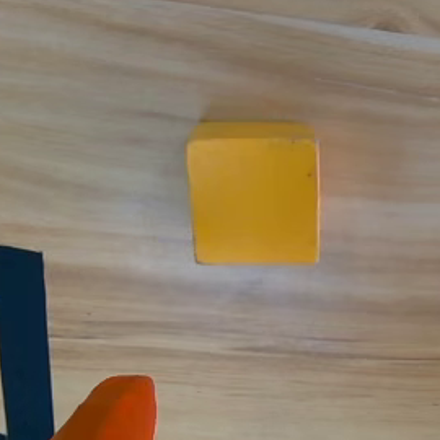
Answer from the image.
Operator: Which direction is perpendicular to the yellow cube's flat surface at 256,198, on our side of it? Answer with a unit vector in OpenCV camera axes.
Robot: [-0.07, 0.25, -0.96]
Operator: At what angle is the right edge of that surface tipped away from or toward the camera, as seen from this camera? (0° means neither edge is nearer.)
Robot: toward by 1 degree
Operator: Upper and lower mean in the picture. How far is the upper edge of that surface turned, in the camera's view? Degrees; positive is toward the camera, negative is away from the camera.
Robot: 13
